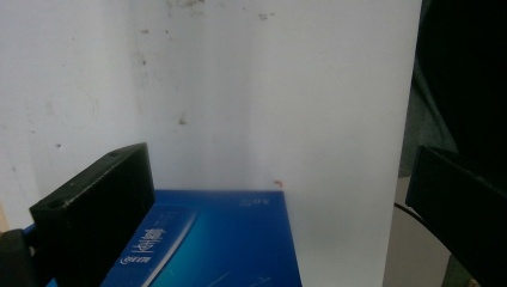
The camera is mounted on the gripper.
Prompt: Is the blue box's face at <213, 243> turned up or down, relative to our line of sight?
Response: Up.

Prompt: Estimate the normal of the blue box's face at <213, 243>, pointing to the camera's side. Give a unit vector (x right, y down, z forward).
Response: x=0.02, y=-0.97, z=-0.26

